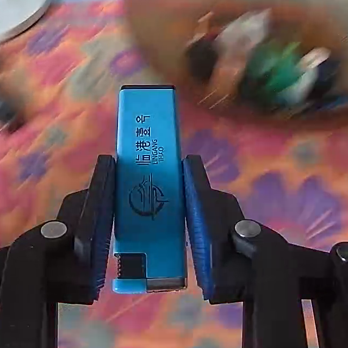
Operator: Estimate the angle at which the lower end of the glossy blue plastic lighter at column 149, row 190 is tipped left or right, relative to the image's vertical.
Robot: Right by 1 degree
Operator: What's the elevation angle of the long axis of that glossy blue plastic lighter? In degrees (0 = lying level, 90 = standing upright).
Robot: 15 degrees
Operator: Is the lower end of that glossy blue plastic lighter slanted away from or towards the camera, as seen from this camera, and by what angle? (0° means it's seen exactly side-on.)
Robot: Towards by 15 degrees
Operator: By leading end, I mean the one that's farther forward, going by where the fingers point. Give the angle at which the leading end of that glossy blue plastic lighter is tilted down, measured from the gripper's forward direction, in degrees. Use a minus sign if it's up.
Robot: -42
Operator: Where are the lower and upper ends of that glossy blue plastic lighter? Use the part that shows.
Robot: column 150, row 294 and column 147, row 85
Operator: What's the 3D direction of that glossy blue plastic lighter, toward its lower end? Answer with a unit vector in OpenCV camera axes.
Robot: [0.04, 0.96, -0.28]
